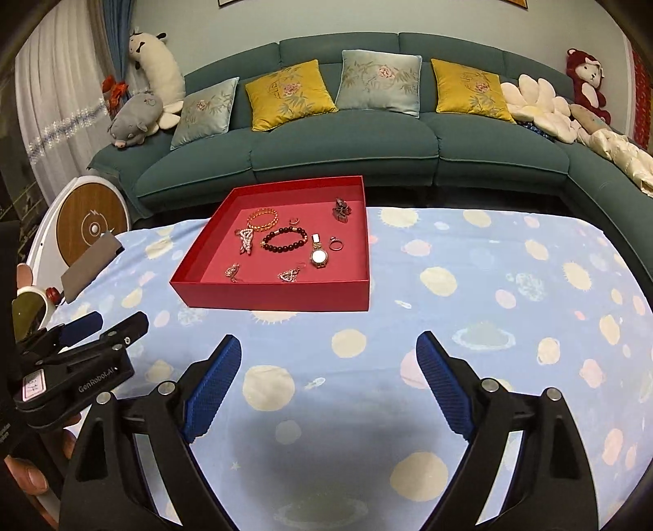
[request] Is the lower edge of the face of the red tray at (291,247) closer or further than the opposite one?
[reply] closer
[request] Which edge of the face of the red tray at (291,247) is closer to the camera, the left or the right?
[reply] the right edge
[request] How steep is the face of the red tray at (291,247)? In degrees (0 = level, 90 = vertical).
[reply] 1 deg
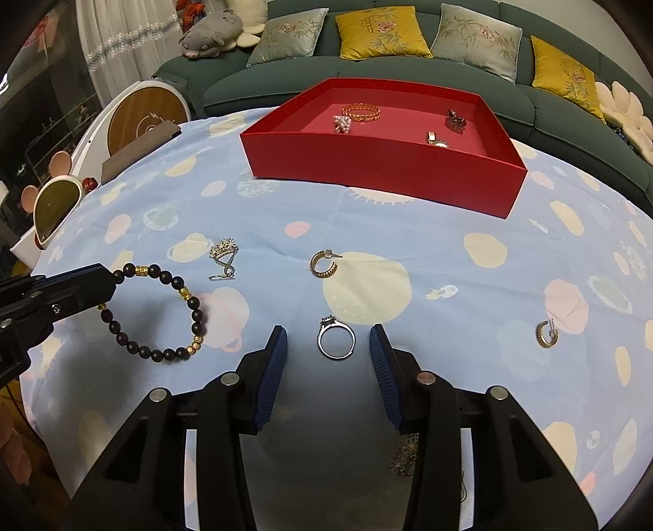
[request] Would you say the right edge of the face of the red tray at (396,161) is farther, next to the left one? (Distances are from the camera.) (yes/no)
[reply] no
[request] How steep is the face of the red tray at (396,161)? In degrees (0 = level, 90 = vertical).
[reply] 90 deg
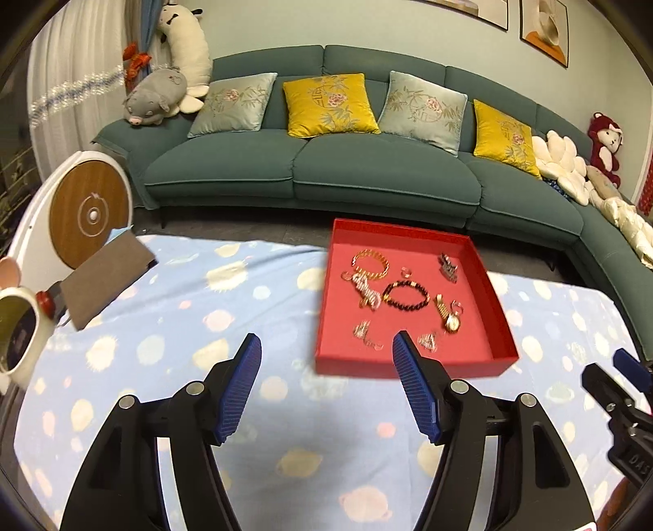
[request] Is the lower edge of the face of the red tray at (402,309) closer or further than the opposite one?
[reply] closer
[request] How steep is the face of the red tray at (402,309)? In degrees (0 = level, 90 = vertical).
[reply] 0 deg
